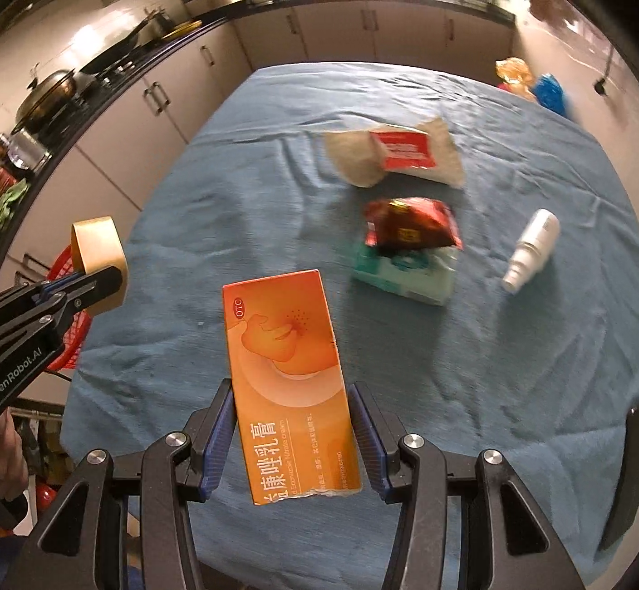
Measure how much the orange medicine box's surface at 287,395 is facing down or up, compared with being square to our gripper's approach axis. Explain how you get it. Normal (right, down, forward): [0.13, -0.42, -0.90]
Fingers: [-0.10, -0.19, 0.98]
Result: 36 deg up
